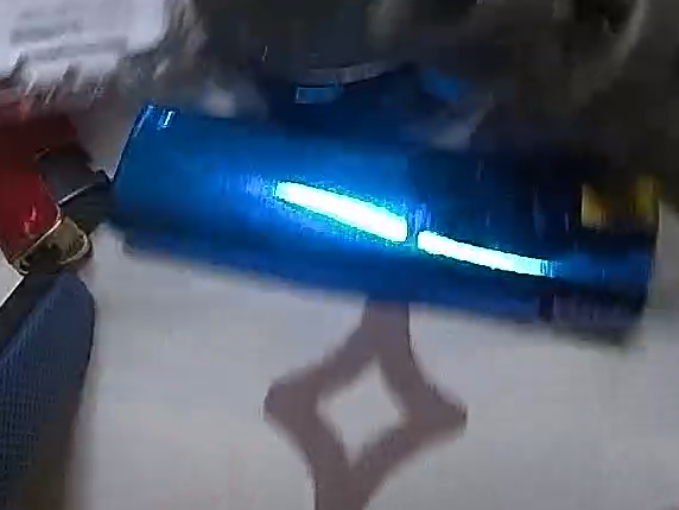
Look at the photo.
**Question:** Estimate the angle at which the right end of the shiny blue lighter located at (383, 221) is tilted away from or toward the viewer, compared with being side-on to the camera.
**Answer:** toward by 9 degrees

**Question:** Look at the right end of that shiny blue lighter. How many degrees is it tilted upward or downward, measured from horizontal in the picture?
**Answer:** down by 11 degrees

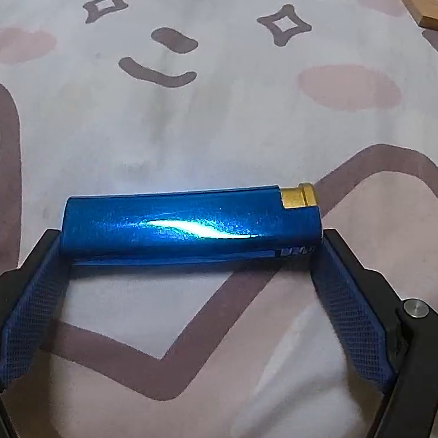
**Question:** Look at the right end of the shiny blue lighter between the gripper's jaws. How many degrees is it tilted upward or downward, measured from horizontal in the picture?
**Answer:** up by 3 degrees

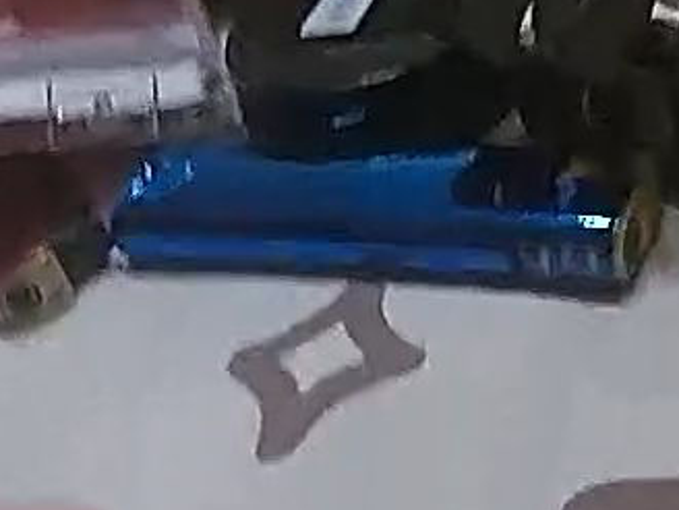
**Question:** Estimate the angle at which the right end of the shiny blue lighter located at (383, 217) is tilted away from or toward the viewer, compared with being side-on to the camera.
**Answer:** toward by 27 degrees

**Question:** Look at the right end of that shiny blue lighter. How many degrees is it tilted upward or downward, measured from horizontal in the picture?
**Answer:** down by 2 degrees

